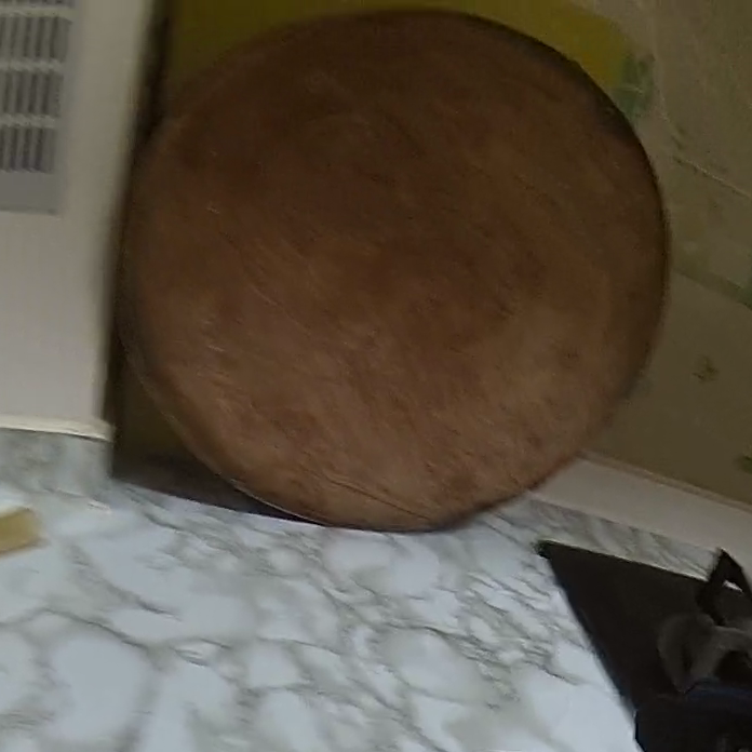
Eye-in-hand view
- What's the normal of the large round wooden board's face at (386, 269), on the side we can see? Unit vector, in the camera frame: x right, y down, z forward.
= (0.29, 0.38, -0.88)
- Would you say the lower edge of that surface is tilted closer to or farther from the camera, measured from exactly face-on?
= farther from the camera
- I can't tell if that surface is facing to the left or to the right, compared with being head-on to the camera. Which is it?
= to the right
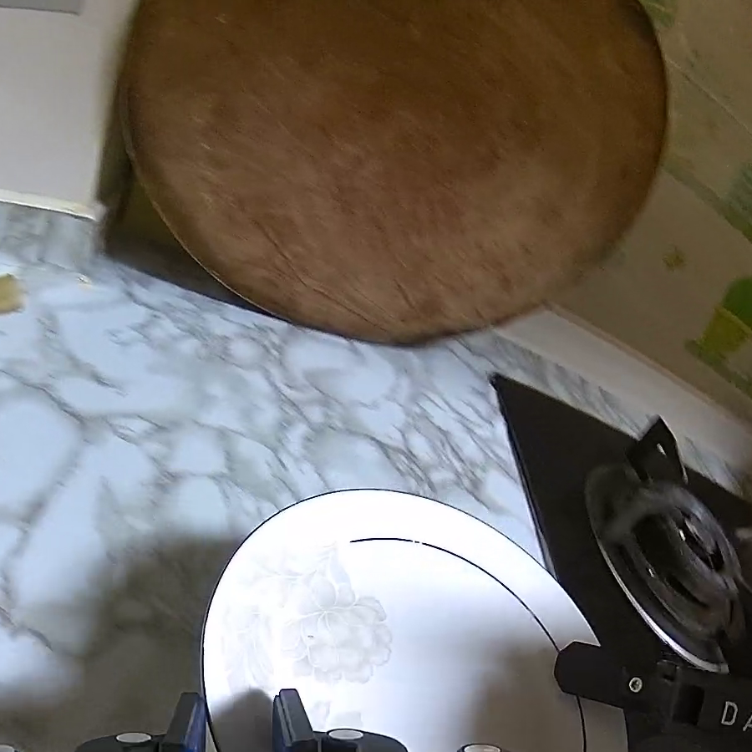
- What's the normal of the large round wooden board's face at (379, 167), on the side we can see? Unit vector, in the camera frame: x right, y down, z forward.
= (0.16, 0.64, -0.75)
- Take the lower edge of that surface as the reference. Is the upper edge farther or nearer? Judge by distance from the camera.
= nearer
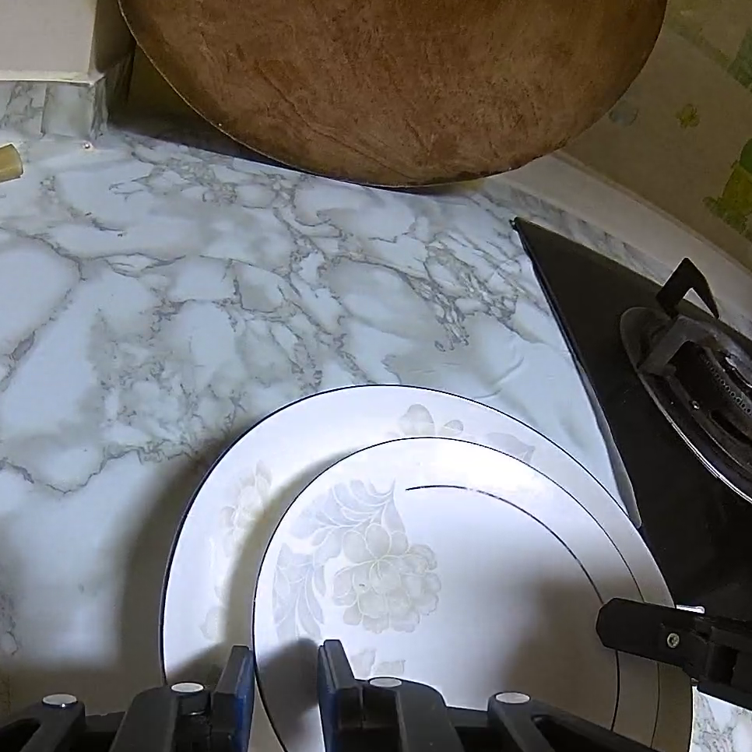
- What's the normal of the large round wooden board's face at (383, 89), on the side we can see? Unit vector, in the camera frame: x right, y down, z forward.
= (0.15, 0.74, -0.65)
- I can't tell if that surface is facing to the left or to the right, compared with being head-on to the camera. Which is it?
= to the right
